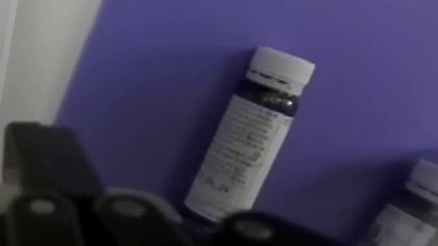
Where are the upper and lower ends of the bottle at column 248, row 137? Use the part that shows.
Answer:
column 288, row 53 and column 210, row 220
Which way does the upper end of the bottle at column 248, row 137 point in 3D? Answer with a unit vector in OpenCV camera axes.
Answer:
(0.39, -0.91, -0.12)
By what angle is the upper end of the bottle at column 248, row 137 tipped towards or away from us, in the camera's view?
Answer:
Towards by 7°.
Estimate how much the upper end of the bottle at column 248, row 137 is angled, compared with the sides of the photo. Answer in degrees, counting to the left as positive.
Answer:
-25
